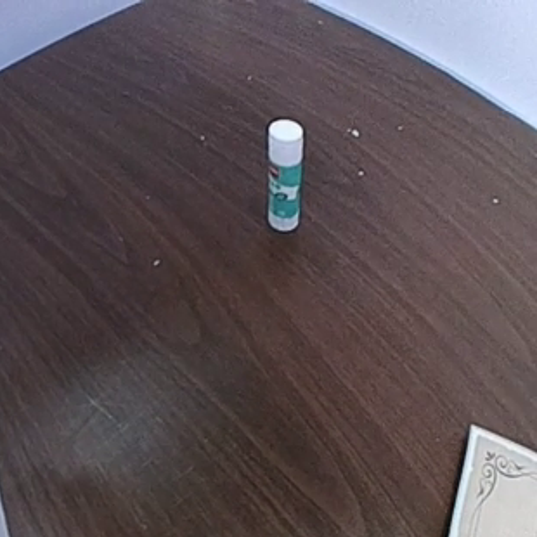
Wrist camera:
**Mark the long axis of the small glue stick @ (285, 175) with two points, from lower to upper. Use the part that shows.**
(282, 231) and (287, 119)

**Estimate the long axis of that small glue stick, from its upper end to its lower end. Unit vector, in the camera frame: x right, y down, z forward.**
x=-0.06, y=0.65, z=0.76

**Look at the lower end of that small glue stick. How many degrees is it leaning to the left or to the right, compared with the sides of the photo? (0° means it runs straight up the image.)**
3 deg to the left

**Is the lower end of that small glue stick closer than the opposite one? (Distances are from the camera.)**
No

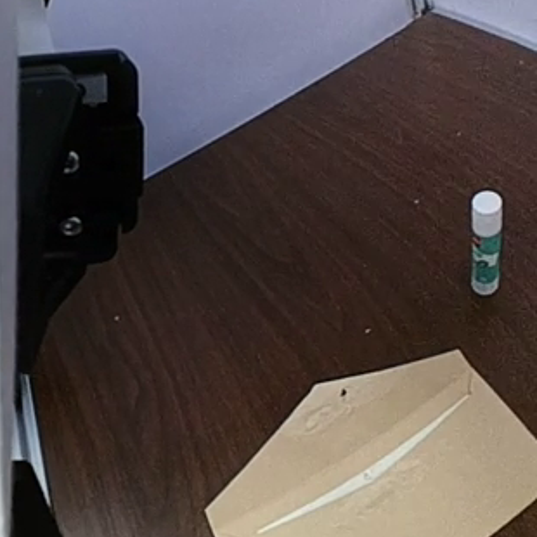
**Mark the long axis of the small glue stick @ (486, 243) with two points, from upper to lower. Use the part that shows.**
(485, 191) and (485, 295)

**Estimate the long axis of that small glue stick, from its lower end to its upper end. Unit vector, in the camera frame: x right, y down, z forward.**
x=-0.25, y=-0.69, z=-0.68

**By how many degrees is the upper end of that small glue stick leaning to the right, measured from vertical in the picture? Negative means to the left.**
0

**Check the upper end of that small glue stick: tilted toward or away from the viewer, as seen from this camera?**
Toward the viewer

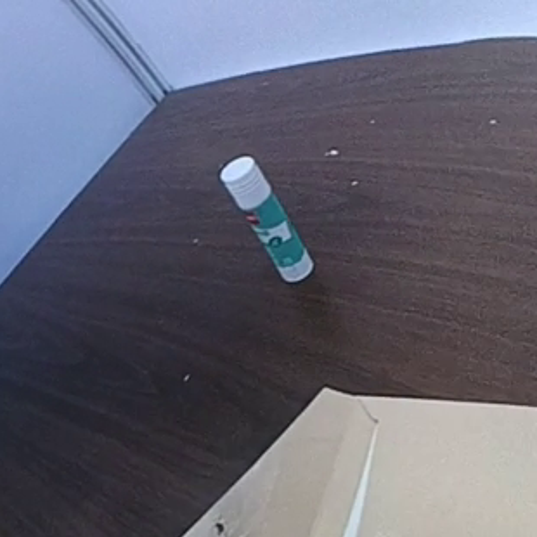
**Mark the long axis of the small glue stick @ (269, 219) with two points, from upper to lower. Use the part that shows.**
(232, 161) and (303, 279)

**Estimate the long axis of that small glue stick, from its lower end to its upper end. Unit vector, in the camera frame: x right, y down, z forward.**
x=-0.42, y=-0.70, z=-0.57

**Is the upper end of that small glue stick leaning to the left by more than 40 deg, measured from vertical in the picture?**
No

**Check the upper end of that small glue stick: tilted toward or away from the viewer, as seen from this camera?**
Toward the viewer

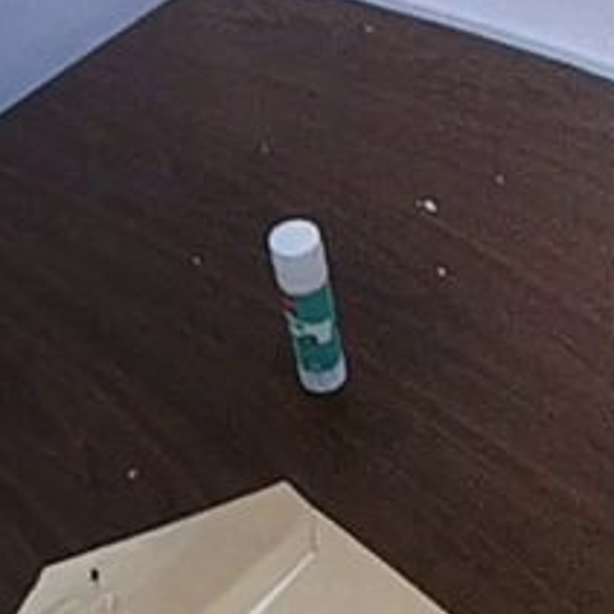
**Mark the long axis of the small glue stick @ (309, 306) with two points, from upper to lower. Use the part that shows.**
(288, 220) and (327, 392)

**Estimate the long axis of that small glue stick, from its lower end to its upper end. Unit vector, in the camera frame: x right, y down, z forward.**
x=-0.17, y=-0.72, z=-0.67

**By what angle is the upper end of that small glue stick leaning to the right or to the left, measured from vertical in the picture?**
13 deg to the left

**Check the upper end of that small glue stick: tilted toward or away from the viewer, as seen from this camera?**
Toward the viewer

